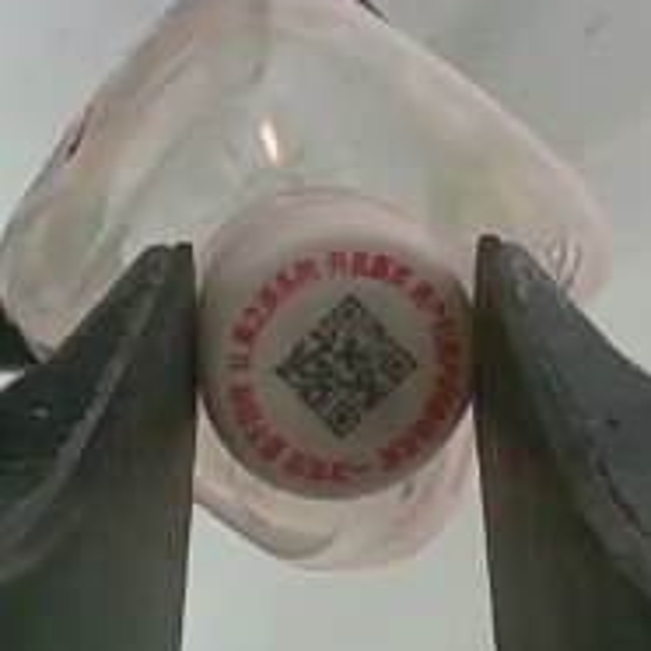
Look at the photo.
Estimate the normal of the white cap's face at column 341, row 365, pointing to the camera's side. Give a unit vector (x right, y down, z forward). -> x=0.17, y=0.11, z=-0.98
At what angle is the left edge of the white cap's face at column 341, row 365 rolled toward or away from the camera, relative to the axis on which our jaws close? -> Toward by 11 degrees
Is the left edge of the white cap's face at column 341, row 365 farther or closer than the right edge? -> Closer
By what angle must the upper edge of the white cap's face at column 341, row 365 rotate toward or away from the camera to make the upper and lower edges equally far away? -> Turn it away from the camera by 8 degrees
